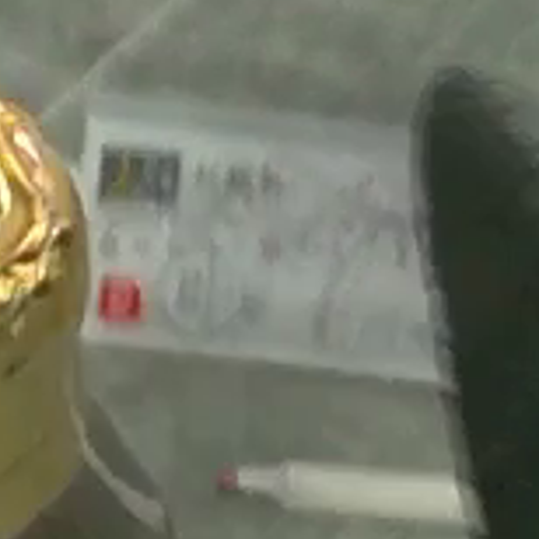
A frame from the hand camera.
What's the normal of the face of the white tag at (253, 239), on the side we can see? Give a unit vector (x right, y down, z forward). x=0.15, y=-0.37, z=-0.92
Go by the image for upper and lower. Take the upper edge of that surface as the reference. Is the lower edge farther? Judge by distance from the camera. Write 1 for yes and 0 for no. 0
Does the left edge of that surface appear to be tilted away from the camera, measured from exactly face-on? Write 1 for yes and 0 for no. 0
